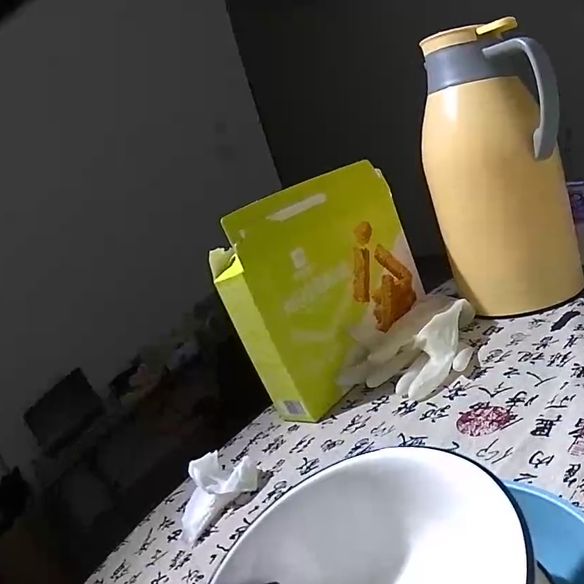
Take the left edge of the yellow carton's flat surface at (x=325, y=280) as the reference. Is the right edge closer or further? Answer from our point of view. Further.
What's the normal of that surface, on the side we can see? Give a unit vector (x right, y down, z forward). (0.61, -0.18, -0.77)
